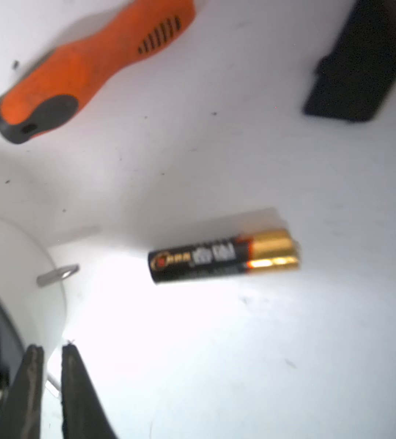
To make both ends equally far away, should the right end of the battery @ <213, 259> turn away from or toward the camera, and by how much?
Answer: Turn it toward the camera by 1°.
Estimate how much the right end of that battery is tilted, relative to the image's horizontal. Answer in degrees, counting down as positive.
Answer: -9
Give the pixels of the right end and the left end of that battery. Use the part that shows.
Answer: <297, 246> and <148, 269>
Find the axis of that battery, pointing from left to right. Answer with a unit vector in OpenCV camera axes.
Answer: (0.97, -0.24, 0.01)
